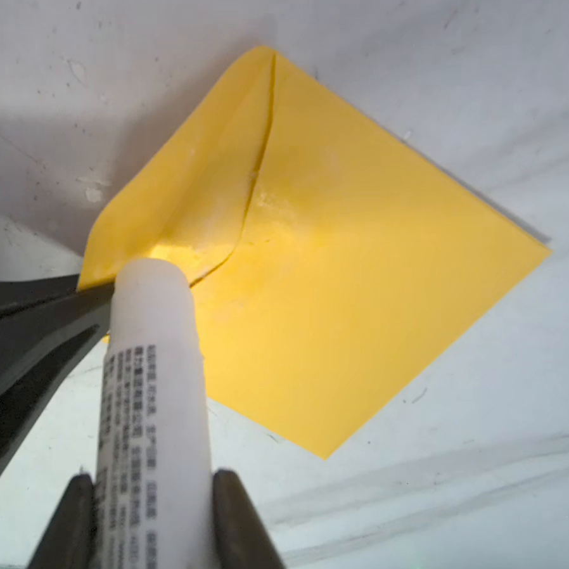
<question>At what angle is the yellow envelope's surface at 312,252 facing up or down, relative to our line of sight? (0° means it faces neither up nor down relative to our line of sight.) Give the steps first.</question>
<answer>Normal (right, down, forward): x=0.22, y=0.53, z=-0.82
Result: 29 degrees down</answer>
